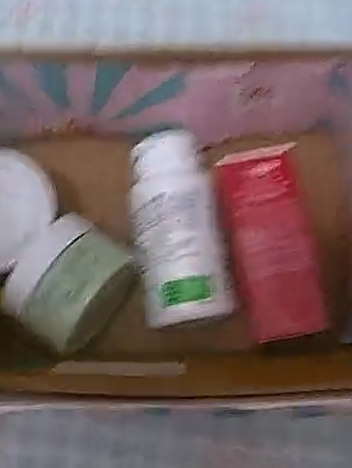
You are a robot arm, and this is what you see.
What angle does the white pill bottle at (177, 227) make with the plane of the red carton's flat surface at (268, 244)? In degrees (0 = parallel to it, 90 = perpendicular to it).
0°.
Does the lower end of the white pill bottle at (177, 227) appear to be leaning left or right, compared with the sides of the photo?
Right.
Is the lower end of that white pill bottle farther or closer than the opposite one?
Closer.
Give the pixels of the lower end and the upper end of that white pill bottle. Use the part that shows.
(193, 323) and (161, 130)
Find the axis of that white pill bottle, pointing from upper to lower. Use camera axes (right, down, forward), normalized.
[0.15, 0.96, -0.25]
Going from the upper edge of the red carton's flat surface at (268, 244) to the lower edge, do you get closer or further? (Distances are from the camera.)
Closer.
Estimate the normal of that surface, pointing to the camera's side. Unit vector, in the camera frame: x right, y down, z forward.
[-0.08, -0.24, -0.97]
